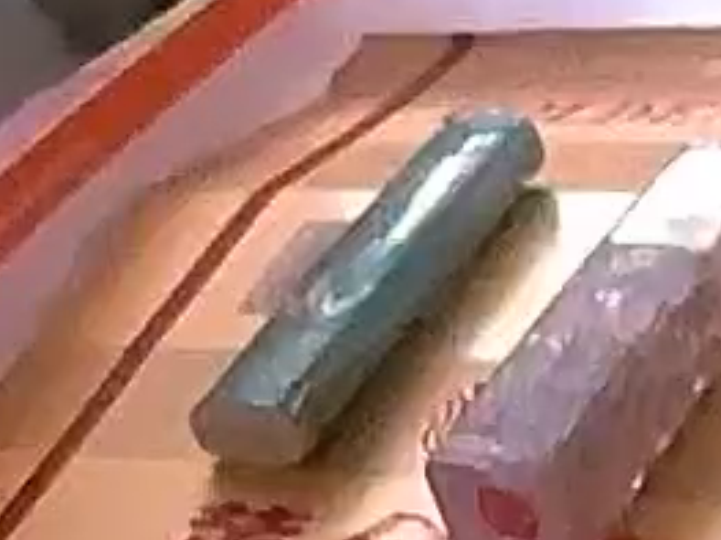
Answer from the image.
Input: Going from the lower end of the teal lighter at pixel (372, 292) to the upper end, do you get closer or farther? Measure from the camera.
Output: farther
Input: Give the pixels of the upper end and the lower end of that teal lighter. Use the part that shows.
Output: (528, 118) and (223, 472)
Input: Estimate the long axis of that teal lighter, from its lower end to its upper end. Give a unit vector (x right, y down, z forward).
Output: (0.52, -0.59, 0.62)
